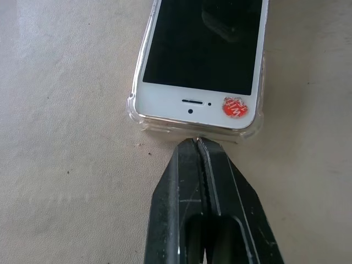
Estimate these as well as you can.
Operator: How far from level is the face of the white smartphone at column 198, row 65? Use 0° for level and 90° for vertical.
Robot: 3 deg
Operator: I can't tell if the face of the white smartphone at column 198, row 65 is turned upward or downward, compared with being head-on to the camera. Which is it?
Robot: up
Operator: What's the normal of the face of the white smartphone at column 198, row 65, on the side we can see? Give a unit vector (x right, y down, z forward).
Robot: [-0.08, -0.24, -0.97]
